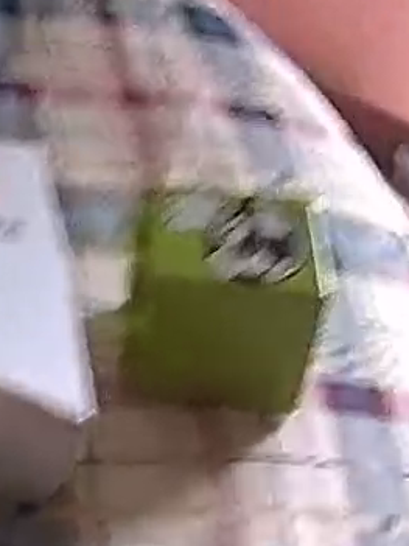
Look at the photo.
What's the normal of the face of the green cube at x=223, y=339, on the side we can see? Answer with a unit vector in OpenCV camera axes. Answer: (0.05, 0.56, -0.83)
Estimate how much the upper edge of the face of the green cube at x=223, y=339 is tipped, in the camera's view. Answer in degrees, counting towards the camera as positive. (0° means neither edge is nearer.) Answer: 38
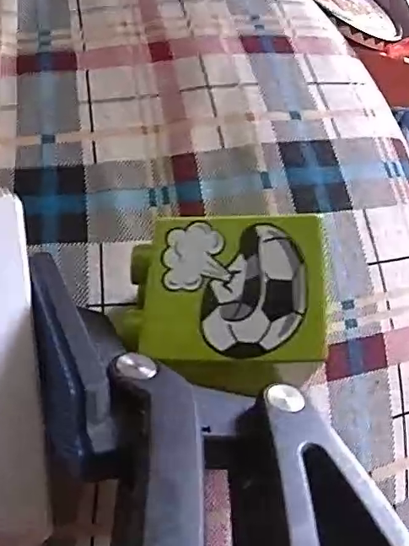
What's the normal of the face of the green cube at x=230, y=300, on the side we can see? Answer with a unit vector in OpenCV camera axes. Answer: (0.03, -0.38, -0.92)
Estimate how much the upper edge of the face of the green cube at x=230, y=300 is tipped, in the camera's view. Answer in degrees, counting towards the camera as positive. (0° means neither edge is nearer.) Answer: -20
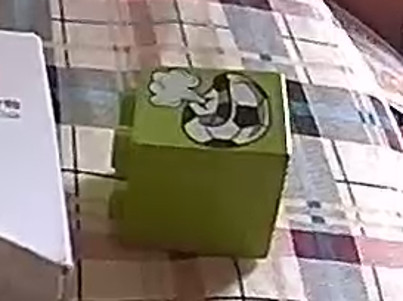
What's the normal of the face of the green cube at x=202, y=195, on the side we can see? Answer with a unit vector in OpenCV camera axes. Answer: (0.04, 0.55, -0.83)
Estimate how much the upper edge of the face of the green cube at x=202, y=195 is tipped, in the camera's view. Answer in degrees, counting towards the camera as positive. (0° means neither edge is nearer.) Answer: 36
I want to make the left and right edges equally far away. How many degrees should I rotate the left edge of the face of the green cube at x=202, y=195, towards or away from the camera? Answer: turn it away from the camera by 3 deg
